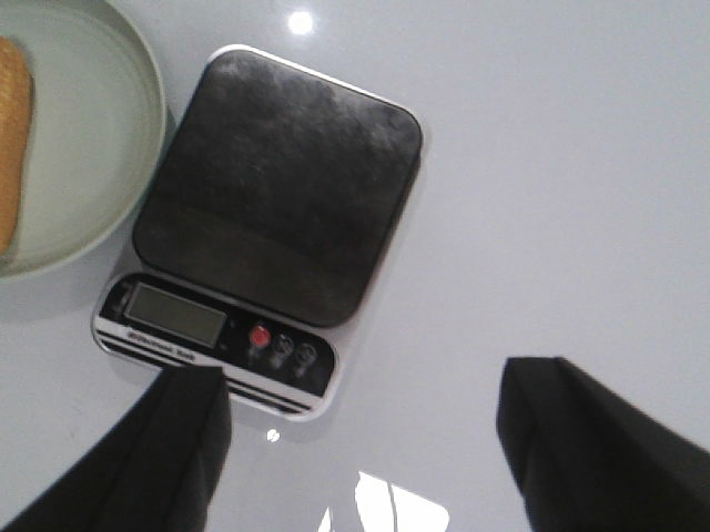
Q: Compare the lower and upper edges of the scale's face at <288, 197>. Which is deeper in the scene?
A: upper
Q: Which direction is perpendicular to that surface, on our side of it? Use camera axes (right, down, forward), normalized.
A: x=0.06, y=-0.07, z=-1.00
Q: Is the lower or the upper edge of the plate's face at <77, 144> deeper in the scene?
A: upper
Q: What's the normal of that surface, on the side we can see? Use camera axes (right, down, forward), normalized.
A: x=0.03, y=-0.09, z=-1.00
